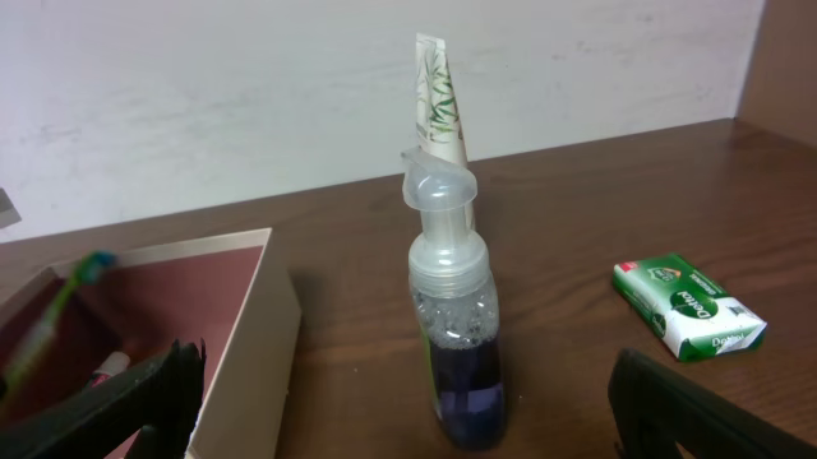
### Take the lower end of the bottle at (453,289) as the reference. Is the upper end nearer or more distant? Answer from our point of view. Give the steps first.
Ends: upper (432,145); lower (476,449)
Axis, lower to upper (right, down, forward): (-0.16, -0.94, -0.30)
Result: Nearer.

